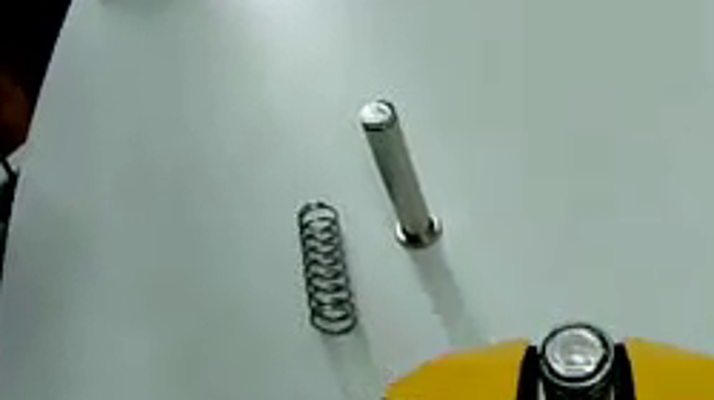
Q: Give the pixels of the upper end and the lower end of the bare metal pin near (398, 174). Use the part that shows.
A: (374, 100) and (424, 248)
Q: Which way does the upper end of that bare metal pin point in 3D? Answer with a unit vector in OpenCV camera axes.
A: x=-0.28, y=-0.66, z=-0.70
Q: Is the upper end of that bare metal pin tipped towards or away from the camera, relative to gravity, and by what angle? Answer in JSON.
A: {"direction": "towards", "degrees": 1}
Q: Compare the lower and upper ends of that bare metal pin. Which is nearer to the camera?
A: upper
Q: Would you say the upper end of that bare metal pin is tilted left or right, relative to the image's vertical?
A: left
